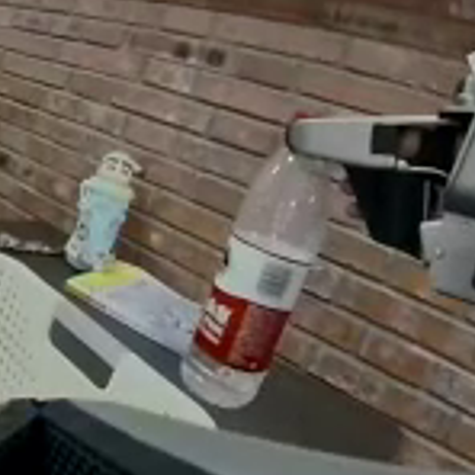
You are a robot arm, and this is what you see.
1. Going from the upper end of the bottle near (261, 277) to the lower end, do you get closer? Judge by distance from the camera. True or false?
False.
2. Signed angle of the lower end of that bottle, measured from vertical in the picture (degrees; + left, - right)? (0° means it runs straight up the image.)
20
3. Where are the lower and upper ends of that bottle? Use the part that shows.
(209, 403) and (304, 148)
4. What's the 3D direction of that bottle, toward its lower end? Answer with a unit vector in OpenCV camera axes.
(-0.32, 0.93, 0.15)
